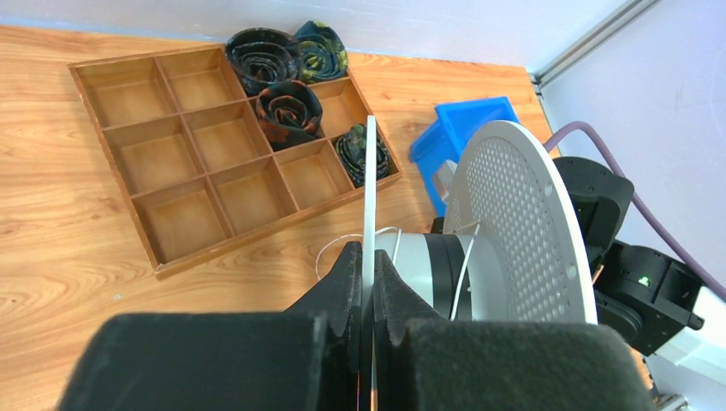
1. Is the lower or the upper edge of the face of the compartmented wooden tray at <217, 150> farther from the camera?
The upper edge.
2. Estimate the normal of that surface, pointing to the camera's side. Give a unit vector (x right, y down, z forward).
[0.39, -0.32, -0.86]
